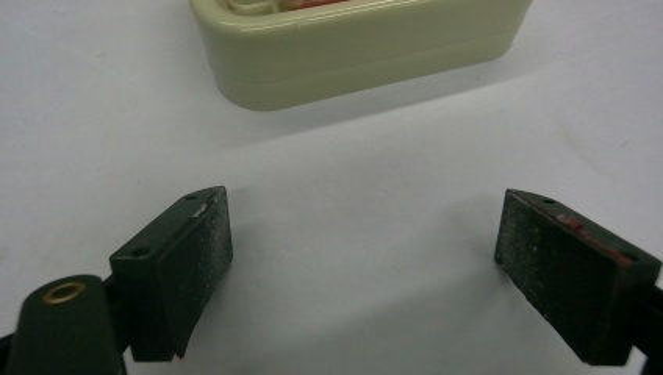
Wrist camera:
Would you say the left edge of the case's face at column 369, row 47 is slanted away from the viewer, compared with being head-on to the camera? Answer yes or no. No.
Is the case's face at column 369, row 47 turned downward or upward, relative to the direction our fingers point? Down.
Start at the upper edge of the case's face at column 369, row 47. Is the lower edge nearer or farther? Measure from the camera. Farther.
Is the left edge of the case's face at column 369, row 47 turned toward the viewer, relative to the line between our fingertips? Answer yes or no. Yes.
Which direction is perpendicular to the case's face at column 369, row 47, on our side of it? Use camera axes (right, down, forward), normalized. (0.29, 0.83, -0.48)
